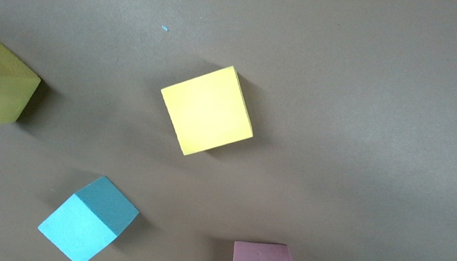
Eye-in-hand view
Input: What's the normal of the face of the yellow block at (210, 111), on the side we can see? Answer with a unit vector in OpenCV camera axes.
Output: [-0.10, 0.13, -0.99]
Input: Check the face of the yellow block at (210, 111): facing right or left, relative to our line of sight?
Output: Left
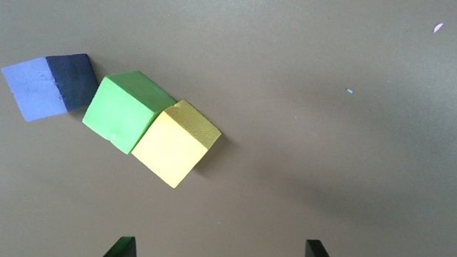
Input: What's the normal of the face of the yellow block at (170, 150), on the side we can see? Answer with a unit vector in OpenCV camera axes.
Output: [-0.22, 0.28, -0.93]
